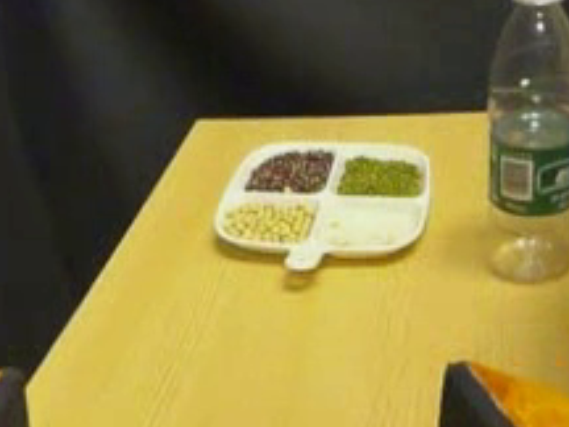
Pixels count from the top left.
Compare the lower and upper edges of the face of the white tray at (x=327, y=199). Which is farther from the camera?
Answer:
the upper edge
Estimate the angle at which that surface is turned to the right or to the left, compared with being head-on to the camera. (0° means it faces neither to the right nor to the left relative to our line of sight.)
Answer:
4° to the left
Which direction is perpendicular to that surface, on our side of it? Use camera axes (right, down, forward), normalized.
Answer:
[-0.07, -0.80, -0.59]
